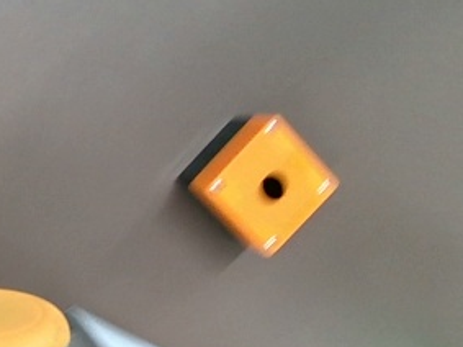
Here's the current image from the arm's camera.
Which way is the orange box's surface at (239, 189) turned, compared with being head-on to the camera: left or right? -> right
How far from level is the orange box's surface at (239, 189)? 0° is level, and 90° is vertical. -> 2°
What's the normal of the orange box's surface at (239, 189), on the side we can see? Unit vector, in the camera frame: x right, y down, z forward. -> (0.44, 0.08, -0.89)
